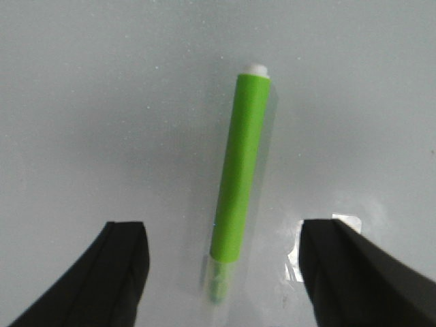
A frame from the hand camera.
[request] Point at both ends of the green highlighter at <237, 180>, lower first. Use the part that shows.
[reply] <217, 303> and <256, 64>
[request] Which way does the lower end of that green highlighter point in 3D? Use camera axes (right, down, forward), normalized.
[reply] (-0.15, 0.97, 0.20)
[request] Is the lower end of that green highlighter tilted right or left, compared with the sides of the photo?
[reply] left
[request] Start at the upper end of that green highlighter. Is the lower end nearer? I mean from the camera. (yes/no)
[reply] no
